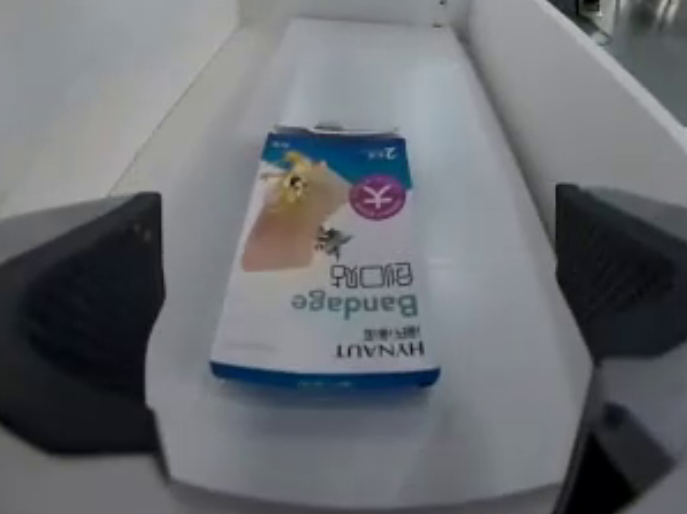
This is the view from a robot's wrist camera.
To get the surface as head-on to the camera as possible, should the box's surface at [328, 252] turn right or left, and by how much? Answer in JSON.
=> {"turn": "right", "degrees": 1}
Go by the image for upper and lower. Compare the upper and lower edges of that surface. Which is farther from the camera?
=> Upper
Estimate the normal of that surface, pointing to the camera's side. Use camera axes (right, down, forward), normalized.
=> [0.01, -0.47, -0.88]
